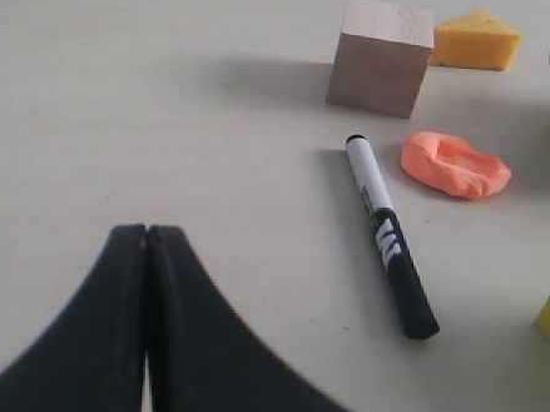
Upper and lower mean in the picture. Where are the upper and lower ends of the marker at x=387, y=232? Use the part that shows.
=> x=354, y=134 and x=424, y=339
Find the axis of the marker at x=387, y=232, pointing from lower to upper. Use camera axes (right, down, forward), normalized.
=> x=-0.09, y=-0.70, z=0.71
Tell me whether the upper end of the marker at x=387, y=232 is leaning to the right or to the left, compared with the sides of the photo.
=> left
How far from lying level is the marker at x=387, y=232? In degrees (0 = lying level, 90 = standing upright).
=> 0°
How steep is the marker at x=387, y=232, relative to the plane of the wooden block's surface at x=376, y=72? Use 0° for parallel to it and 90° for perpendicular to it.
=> 74°
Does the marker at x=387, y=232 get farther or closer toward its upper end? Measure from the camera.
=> farther
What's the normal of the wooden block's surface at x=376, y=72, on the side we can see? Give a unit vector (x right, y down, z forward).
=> x=-0.18, y=0.67, z=-0.72
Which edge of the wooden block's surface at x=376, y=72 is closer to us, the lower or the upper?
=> upper
